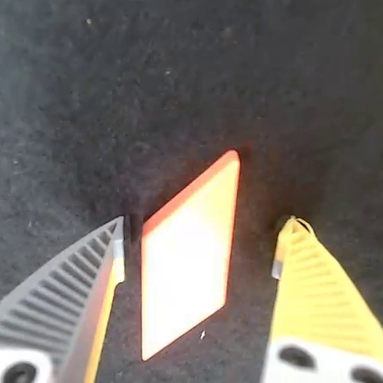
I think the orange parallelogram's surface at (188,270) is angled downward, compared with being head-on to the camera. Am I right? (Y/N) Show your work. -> Normal (right, down, forward): (0.12, 0.49, -0.87)
Result: Y
